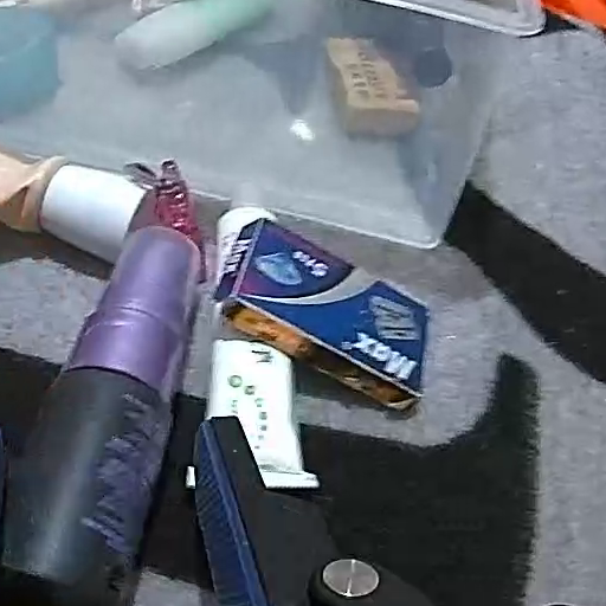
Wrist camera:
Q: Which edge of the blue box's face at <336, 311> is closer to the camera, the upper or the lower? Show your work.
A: Normal (right, down, forward): x=0.41, y=-0.54, z=-0.74
Result: lower
